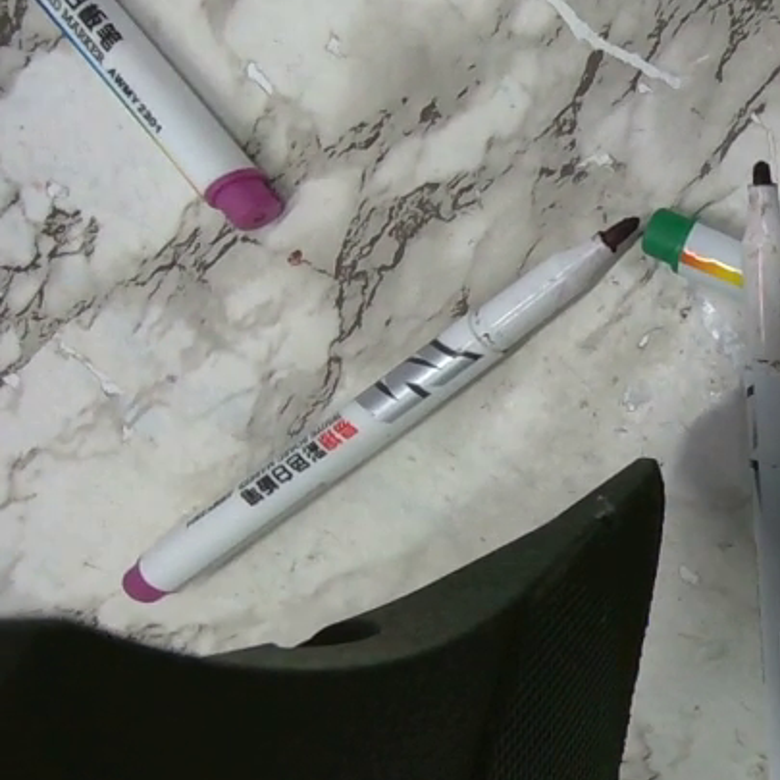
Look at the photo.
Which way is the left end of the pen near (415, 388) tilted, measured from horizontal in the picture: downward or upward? downward
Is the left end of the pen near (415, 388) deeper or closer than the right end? deeper
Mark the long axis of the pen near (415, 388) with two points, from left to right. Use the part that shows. (136, 600) and (637, 221)
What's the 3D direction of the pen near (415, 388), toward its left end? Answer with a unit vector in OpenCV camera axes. x=-0.63, y=0.54, z=0.56
